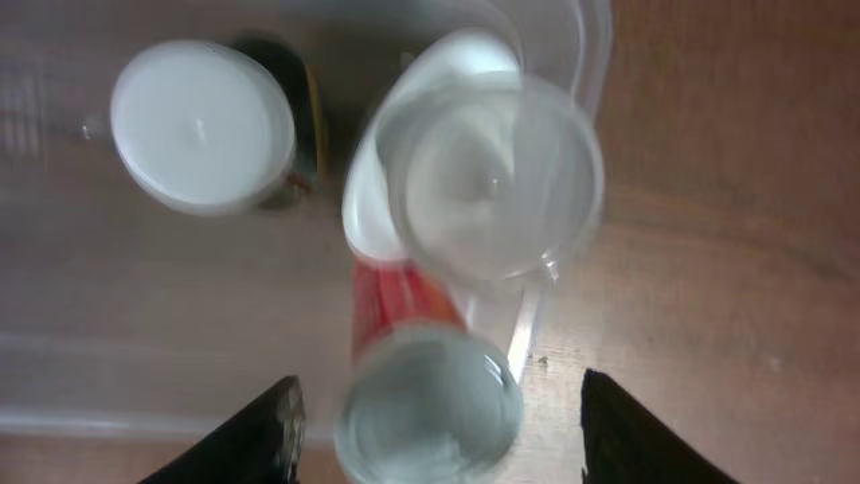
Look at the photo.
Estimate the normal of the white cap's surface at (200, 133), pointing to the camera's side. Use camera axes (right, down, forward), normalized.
x=0.14, y=0.27, z=-0.95
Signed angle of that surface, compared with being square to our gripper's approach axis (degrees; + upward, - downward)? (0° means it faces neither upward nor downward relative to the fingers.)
9
